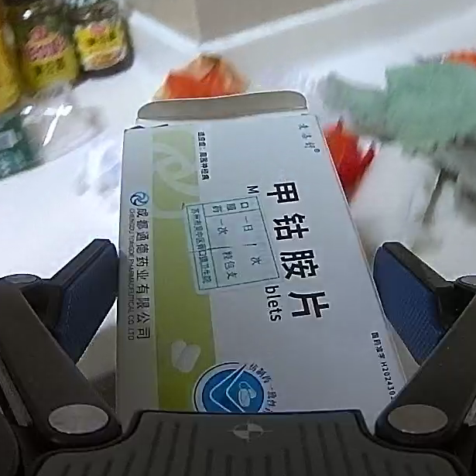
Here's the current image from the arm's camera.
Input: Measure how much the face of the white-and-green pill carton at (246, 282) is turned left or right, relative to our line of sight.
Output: 4 degrees left
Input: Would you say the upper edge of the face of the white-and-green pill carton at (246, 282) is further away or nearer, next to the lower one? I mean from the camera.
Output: Further away
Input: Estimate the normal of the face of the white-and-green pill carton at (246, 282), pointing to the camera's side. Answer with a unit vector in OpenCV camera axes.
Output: [-0.07, -0.60, -0.80]
